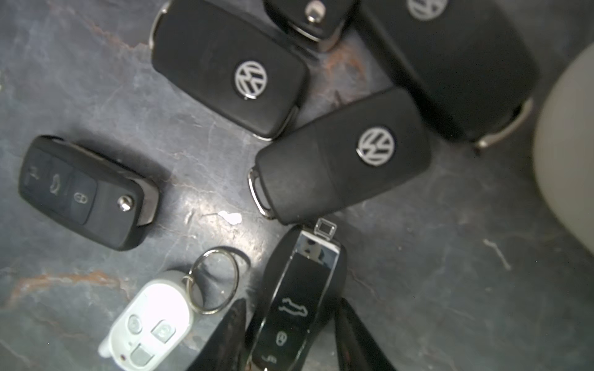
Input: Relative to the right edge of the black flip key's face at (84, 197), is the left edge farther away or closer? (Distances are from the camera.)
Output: Farther away
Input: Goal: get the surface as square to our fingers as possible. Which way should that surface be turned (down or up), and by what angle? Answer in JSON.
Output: {"turn": "down", "degrees": 24}
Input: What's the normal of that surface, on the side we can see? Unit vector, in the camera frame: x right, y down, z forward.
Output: (-0.07, 0.04, -1.00)
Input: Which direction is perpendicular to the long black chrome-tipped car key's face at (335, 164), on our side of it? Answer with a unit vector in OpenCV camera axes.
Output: (-0.12, 0.11, -0.99)
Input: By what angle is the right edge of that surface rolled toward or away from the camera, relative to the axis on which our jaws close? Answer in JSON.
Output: {"direction": "toward", "degrees": 8}
